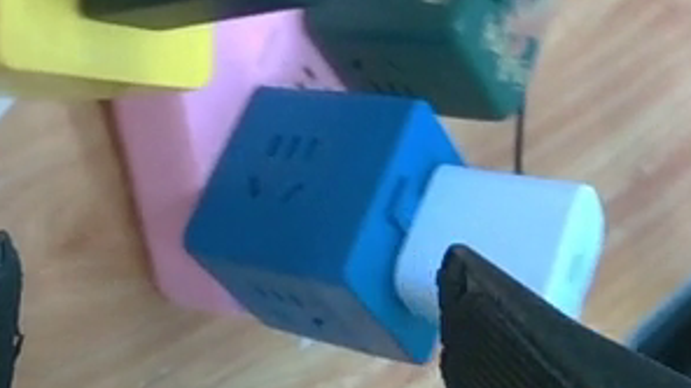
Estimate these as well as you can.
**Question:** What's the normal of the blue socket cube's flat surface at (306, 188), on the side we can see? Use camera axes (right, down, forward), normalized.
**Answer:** [-0.43, -0.45, -0.78]

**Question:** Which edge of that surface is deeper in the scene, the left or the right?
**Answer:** Left.

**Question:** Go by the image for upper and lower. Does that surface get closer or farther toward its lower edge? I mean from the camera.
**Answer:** Closer.

